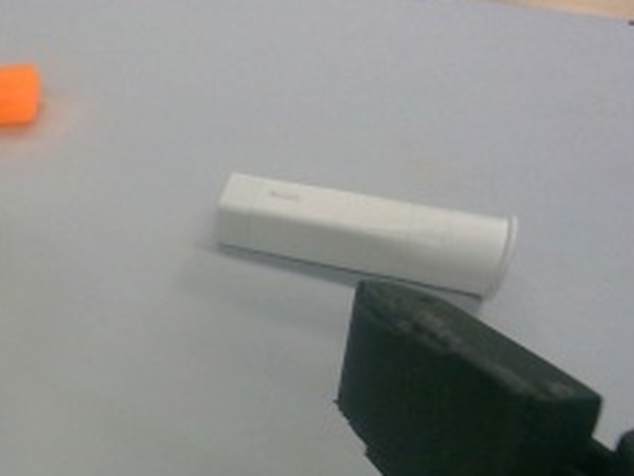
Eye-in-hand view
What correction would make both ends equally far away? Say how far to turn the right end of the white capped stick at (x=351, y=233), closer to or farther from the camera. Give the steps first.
Ends: right (x=507, y=266); left (x=217, y=205)
Axis, left to right (right, down, forward): x=0.97, y=0.24, z=-0.06
Result: turn it farther from the camera by 1°

